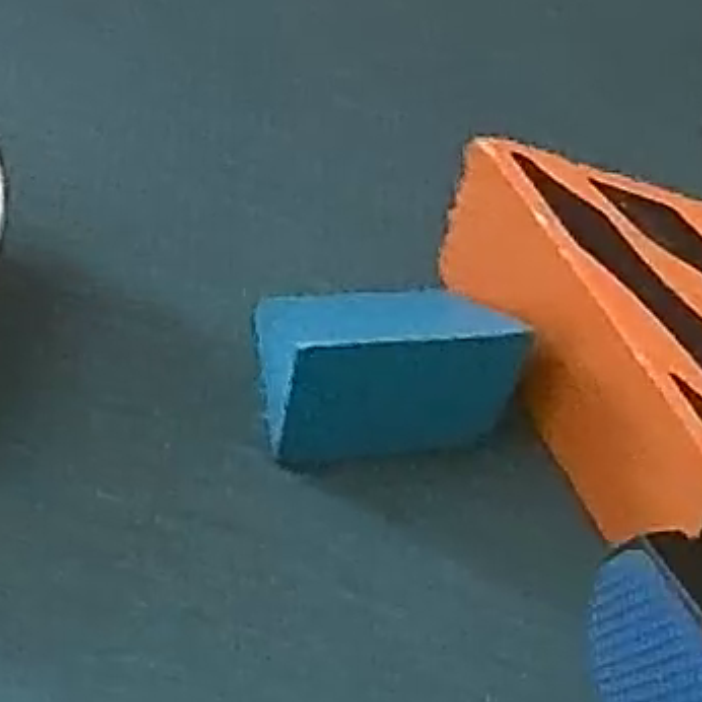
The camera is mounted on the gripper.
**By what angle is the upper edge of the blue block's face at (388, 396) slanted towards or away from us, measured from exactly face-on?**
towards by 55°

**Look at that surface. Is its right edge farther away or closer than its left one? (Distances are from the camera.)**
farther away

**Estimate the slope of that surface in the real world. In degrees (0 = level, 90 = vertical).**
88°

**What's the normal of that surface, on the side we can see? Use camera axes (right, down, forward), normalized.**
(0.14, 0.79, -0.60)

